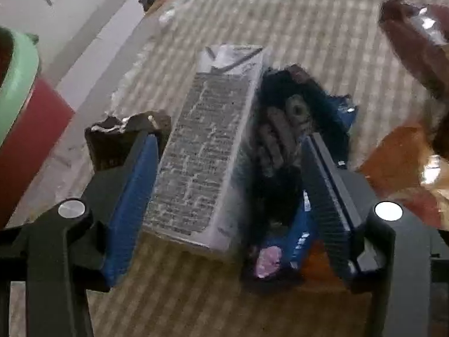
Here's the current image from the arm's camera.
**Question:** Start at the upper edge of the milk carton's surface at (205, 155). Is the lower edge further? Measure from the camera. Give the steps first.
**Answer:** Normal (right, down, forward): (-0.29, -0.36, -0.89)
Result: No

